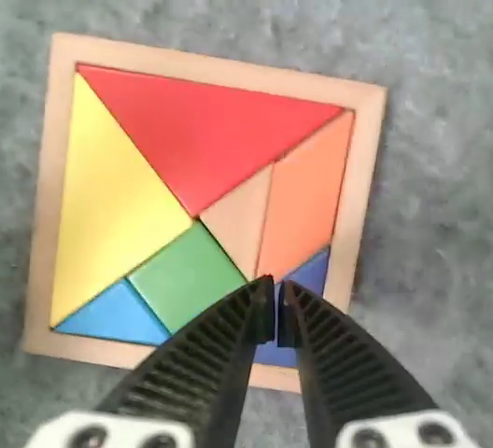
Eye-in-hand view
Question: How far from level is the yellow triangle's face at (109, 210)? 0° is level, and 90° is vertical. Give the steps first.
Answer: Normal (right, down, forward): [-0.13, 0.10, -0.99]
Up: [-0.14, 0.09, -0.99]
Result: 0°

